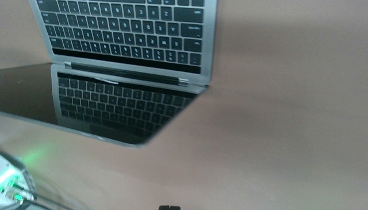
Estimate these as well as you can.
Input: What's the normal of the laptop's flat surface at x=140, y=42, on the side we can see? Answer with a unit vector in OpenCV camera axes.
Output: (-0.33, 0.45, -0.83)
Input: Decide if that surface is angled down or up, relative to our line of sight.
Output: Down.
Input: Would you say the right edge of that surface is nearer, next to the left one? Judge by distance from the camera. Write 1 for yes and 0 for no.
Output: 1
